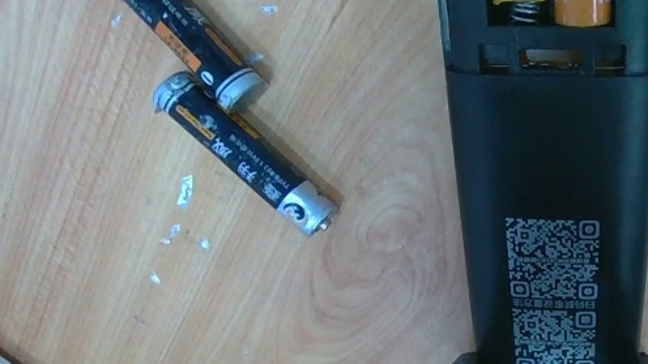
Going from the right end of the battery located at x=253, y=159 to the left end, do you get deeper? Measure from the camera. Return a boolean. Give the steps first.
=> Ends: left x=164, y=81; right x=328, y=226
Axis, right to left (right, down, forward): x=-0.72, y=-0.69, z=0.12
Result: True
